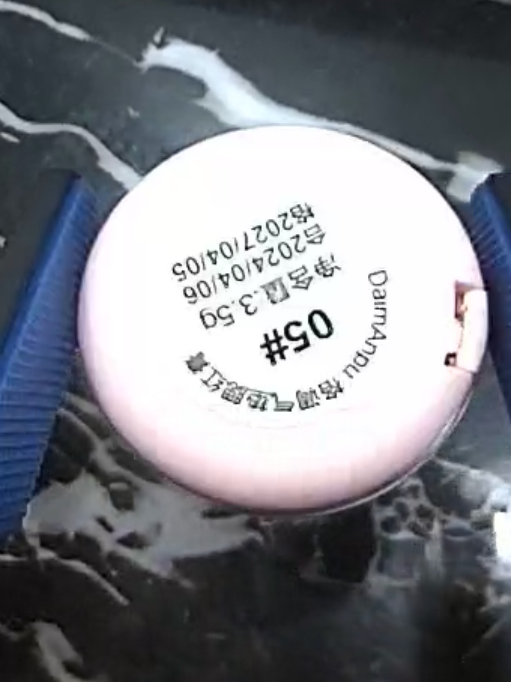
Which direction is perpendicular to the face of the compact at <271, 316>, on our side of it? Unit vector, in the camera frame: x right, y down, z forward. [-0.13, -0.23, -0.96]
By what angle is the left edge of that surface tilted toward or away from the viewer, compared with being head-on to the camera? 7° away from the viewer.
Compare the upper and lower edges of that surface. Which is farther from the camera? The upper edge.
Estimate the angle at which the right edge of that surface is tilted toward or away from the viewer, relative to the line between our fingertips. 6° toward the viewer.
